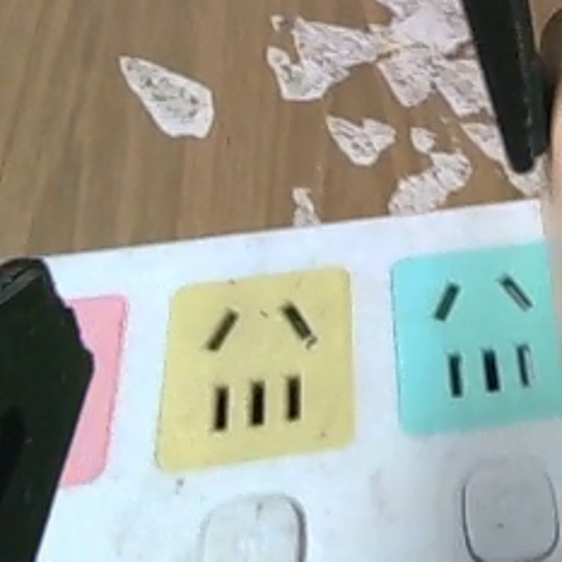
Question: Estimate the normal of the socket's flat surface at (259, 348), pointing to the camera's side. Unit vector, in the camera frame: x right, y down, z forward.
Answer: x=-0.19, y=-0.45, z=-0.87

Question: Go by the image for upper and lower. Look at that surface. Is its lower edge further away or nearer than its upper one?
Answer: Nearer

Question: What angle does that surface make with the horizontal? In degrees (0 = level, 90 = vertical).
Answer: 1°

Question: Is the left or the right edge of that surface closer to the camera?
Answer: Right

